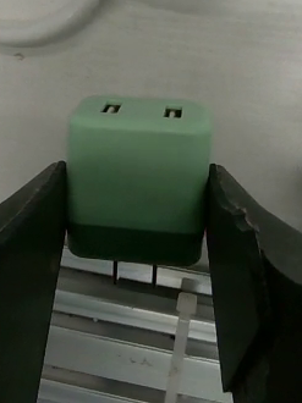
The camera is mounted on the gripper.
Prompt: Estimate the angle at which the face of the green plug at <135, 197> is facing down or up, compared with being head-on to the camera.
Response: 25° down

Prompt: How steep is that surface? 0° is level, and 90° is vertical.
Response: 4°

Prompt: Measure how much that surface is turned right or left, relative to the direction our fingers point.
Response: 5° left

